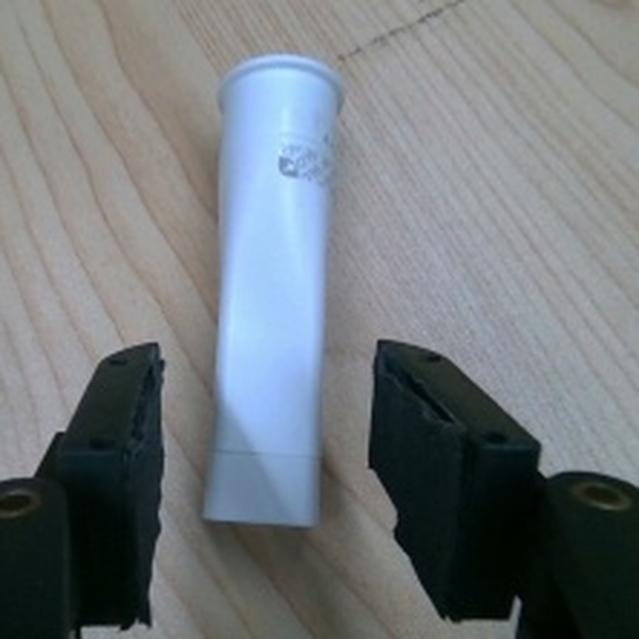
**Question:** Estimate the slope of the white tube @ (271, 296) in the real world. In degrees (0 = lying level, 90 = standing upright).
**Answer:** 3 deg

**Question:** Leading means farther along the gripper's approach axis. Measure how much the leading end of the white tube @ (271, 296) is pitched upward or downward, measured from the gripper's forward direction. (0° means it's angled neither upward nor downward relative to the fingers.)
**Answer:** 60 deg upward

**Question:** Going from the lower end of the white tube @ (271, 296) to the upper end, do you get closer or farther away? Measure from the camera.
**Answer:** Farther away

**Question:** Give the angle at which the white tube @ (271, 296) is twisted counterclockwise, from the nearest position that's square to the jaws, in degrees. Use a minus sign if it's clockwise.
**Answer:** -4

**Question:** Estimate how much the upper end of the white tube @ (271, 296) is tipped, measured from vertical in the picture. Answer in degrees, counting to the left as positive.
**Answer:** -3

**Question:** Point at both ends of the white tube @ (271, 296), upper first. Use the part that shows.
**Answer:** (282, 55) and (260, 523)

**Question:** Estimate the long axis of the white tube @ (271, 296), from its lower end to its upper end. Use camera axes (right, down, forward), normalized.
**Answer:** [0.03, -0.97, 0.25]

